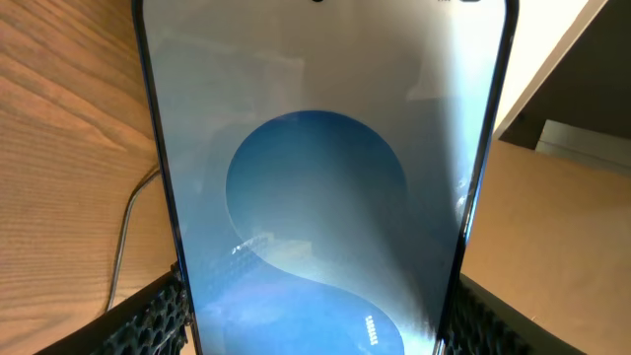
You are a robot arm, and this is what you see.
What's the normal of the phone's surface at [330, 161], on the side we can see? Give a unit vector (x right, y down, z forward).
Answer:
(-0.05, 0.33, -0.94)
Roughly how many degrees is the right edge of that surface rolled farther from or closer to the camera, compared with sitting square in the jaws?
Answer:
closer by 2 deg
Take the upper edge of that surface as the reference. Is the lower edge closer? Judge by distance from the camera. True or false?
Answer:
false
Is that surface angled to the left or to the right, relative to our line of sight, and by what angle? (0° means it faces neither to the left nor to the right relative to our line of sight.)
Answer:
0 deg
